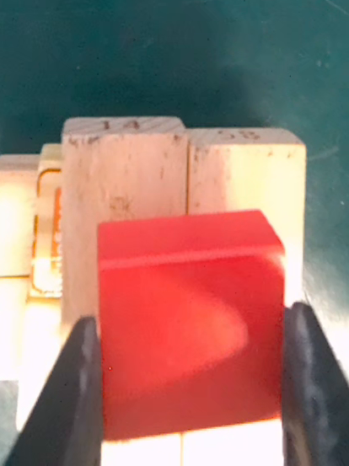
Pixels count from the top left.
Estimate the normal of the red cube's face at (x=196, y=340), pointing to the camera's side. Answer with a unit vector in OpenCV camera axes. [0.10, 0.36, -0.93]
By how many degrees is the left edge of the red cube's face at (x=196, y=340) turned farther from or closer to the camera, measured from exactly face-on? closer to the camera by 9 deg
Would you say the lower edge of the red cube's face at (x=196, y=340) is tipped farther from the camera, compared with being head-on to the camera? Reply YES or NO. YES
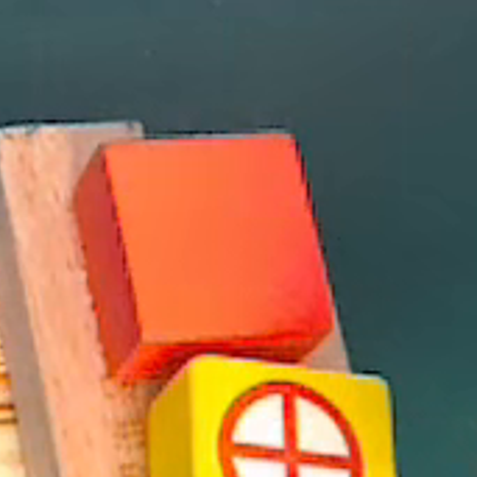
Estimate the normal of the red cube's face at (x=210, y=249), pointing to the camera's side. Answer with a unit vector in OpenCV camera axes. [0.38, -0.44, -0.81]
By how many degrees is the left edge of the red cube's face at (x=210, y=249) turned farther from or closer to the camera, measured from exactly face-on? closer to the camera by 24 deg
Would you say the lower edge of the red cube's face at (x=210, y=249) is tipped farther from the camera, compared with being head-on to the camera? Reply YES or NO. NO
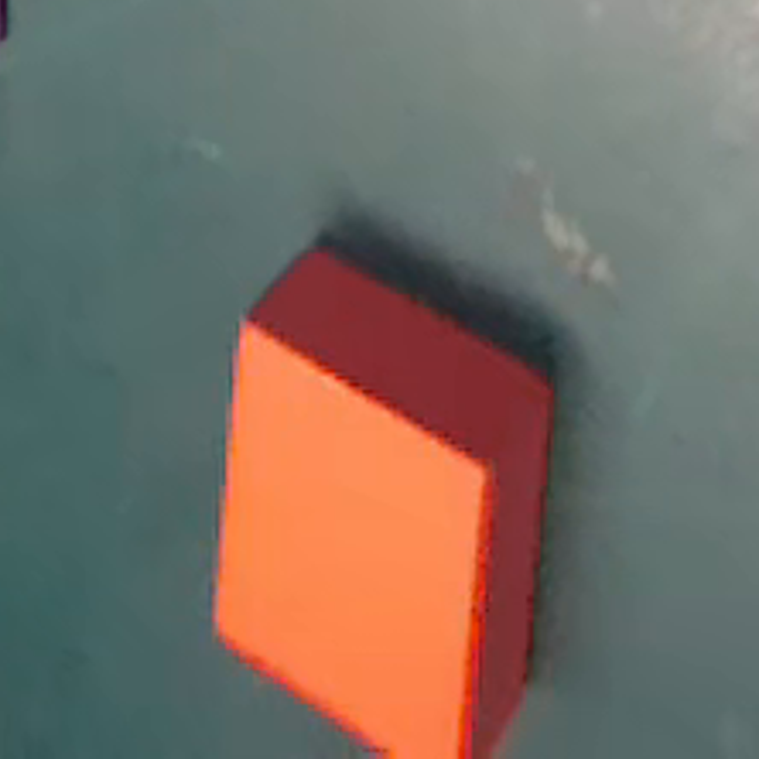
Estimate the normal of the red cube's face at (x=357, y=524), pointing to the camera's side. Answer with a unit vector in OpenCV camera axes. [-0.52, 0.45, -0.72]
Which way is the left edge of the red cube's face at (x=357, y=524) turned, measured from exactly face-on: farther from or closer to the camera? farther from the camera
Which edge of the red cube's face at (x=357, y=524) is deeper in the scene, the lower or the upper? the lower edge
